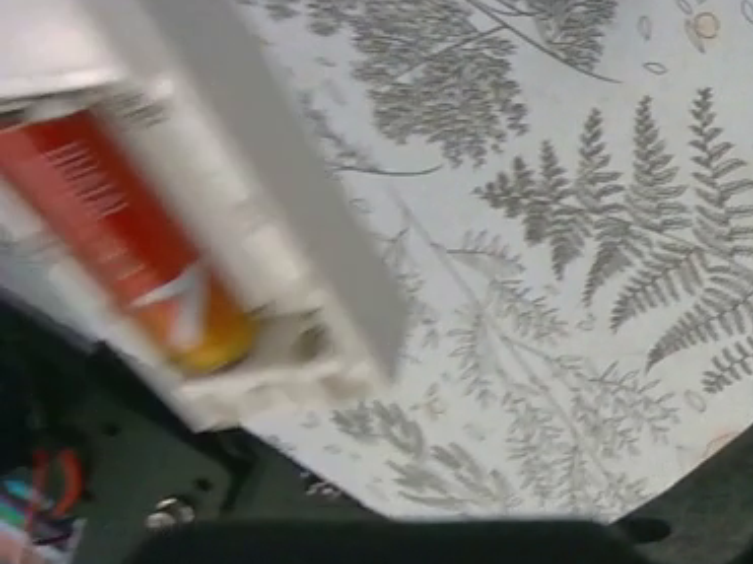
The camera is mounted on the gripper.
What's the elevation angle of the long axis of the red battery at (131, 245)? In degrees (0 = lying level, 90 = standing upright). 21°
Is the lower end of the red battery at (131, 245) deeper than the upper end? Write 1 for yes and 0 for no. 1
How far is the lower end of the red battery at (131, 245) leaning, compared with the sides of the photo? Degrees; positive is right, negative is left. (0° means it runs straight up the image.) 40
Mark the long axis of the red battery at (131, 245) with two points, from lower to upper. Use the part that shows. (230, 365) and (17, 110)
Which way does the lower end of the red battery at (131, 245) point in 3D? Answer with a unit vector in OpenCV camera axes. [0.39, 0.74, 0.55]
